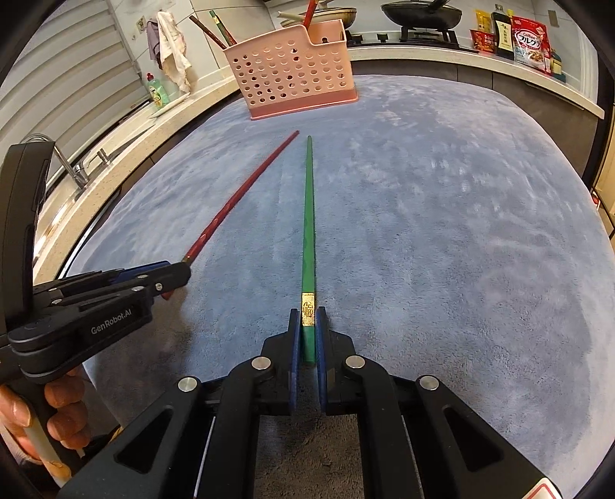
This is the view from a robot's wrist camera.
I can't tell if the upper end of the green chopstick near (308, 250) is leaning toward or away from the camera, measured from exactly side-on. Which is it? Away.
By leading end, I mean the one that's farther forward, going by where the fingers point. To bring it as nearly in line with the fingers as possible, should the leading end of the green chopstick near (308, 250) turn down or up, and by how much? Turn it 39° down.
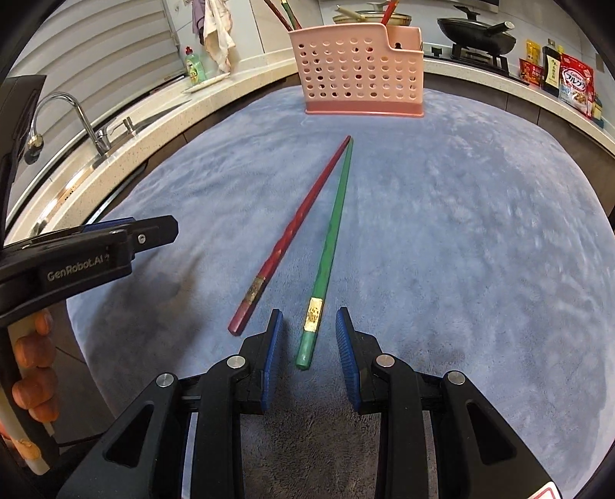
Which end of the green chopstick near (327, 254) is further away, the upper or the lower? Upper.
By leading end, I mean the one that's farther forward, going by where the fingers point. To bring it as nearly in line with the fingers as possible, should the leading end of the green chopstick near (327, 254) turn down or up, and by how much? Turn it 39° down.
